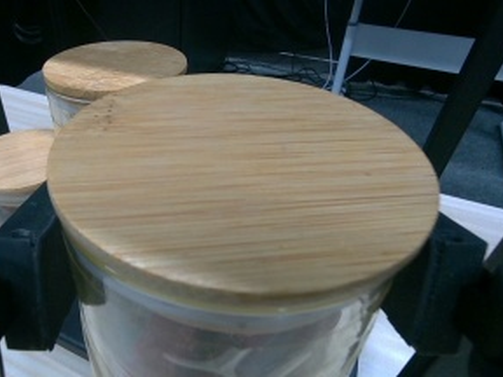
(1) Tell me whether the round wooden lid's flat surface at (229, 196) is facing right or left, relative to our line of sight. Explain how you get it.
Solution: Normal (right, down, forward): x=0.14, y=-0.75, z=-0.64
Result: Right.
